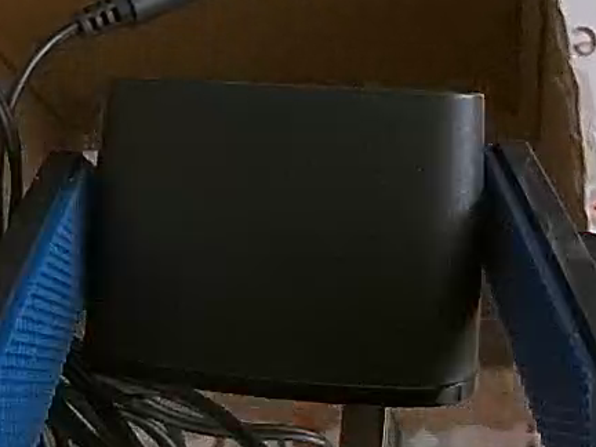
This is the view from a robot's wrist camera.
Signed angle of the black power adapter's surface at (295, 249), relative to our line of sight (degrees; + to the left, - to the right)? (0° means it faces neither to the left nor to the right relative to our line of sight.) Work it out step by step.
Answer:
Normal (right, down, forward): x=-0.11, y=0.04, z=-0.99
Result: 7
